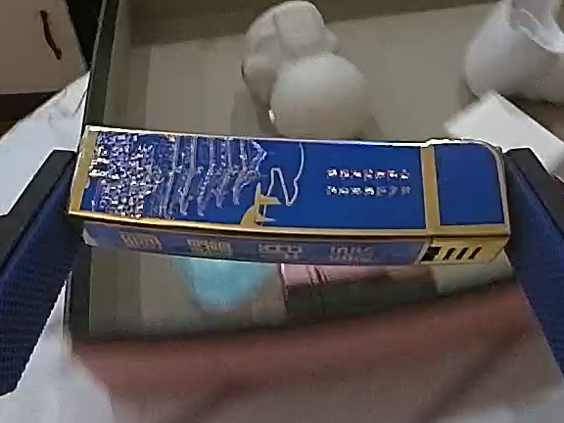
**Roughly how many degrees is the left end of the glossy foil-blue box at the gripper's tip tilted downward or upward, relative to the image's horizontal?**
1° up

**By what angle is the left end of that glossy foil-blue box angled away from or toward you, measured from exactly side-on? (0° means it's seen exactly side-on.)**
1° away

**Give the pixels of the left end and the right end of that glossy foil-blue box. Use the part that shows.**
<70, 190> and <509, 198>

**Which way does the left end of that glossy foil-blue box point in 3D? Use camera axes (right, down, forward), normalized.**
[-1.00, -0.02, 0.03]

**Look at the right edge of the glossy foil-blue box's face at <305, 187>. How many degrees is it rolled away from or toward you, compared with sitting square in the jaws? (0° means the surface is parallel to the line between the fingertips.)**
1° toward

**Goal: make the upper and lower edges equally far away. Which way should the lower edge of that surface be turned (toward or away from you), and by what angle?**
turn it 26° away from me

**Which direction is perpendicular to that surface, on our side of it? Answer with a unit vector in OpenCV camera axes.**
[-0.01, -0.40, -0.92]

